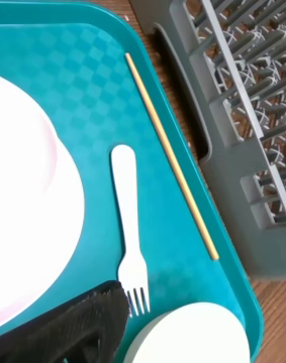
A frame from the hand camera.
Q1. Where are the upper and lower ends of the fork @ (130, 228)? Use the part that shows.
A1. (122, 145) and (138, 315)

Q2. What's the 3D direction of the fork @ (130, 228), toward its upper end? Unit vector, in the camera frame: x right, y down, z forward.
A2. [-0.09, -0.98, 0.16]

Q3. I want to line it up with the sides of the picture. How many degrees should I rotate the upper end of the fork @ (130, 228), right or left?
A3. Turn it right by 5°

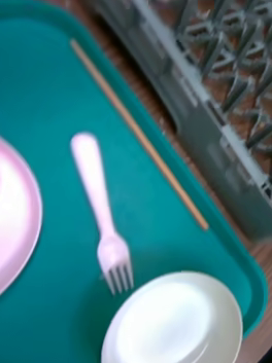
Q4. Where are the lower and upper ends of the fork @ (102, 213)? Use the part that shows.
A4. (124, 291) and (80, 132)

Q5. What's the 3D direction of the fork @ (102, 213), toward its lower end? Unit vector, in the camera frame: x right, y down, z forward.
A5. [0.23, 0.96, -0.17]

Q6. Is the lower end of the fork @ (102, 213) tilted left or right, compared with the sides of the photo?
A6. Right

